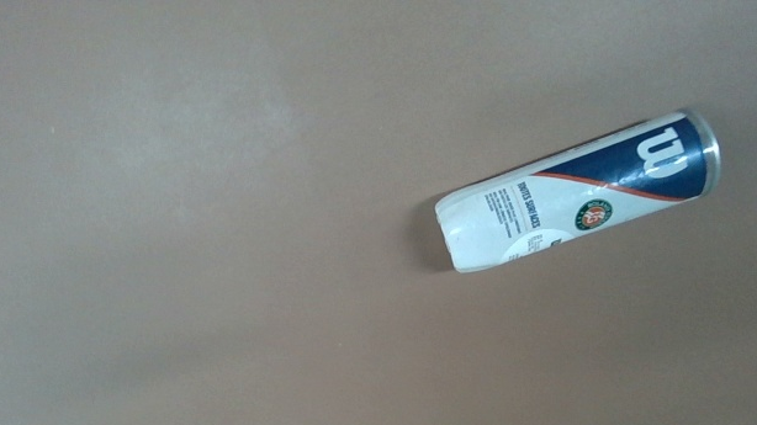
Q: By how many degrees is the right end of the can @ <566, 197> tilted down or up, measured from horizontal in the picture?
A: 20° up
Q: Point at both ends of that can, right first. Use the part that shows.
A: <717, 142> and <445, 241>
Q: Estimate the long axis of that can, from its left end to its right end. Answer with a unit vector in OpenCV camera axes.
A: x=0.93, y=-0.35, z=-0.10
